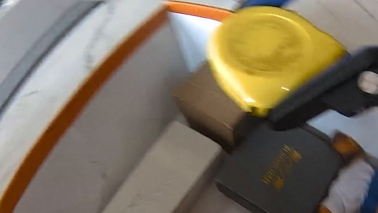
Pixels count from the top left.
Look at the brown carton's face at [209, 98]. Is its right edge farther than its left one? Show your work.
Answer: Normal (right, down, forward): [-0.25, -0.52, -0.82]
Result: no
